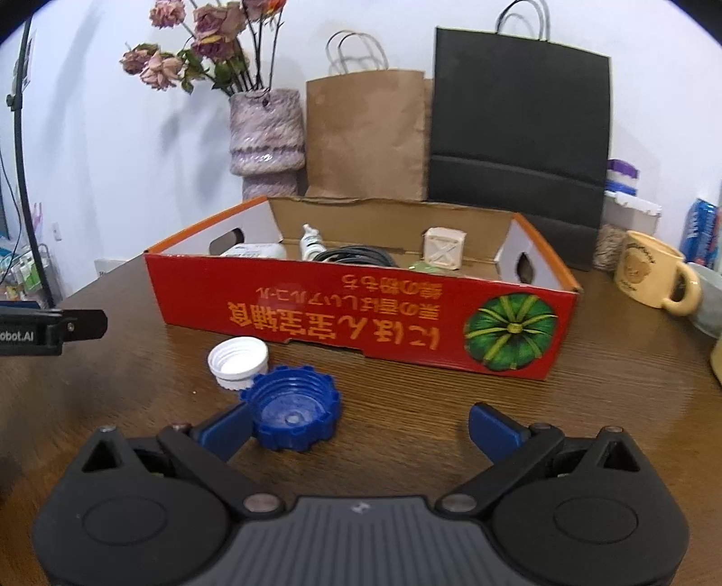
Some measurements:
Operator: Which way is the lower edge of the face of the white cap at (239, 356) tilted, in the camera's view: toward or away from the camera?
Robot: Toward the camera.
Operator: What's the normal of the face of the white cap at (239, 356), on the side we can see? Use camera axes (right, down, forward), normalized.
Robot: x=-0.02, y=-0.85, z=-0.53
